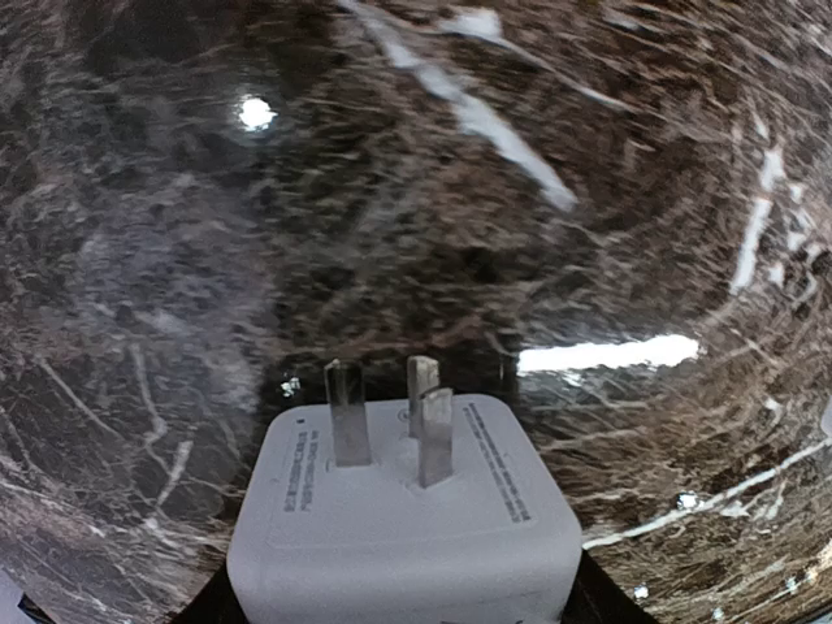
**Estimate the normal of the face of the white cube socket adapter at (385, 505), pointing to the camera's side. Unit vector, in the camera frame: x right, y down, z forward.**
x=-0.02, y=-0.94, z=-0.33

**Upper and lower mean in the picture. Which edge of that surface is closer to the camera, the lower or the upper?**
The lower edge.

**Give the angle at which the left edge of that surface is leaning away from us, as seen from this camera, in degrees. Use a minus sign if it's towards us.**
4

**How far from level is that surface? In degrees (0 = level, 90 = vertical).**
84 degrees.

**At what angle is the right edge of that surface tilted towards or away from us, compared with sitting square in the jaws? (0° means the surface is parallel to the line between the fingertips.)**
0 degrees.

